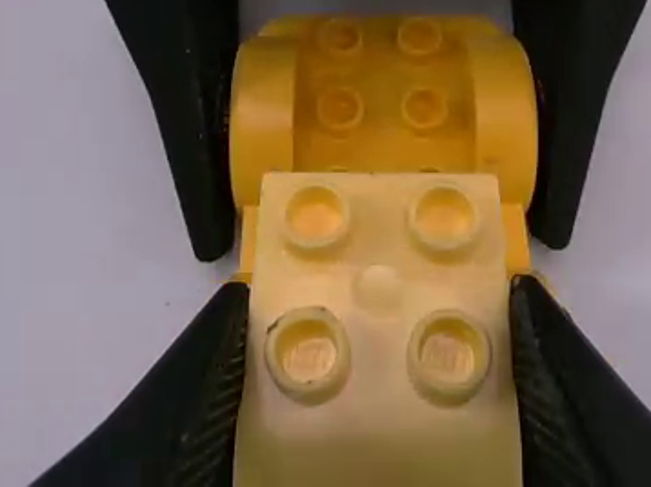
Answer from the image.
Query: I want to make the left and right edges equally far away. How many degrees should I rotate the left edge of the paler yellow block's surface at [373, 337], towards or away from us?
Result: turn it towards us by 2 deg
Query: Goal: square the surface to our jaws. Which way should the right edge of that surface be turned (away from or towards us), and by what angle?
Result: turn it away from us by 1 deg
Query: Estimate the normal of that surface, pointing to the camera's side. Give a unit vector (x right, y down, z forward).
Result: [-0.09, -0.16, -0.98]
